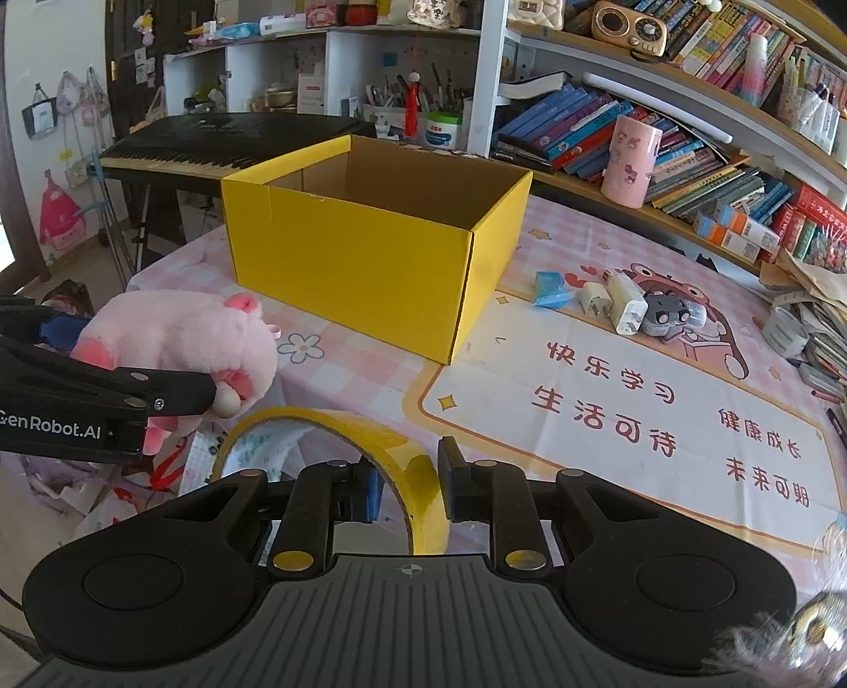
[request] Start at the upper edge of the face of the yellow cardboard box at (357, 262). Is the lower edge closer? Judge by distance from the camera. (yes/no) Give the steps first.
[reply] Normal (right, down, forward): x=-0.41, y=0.58, z=-0.70
Result: No
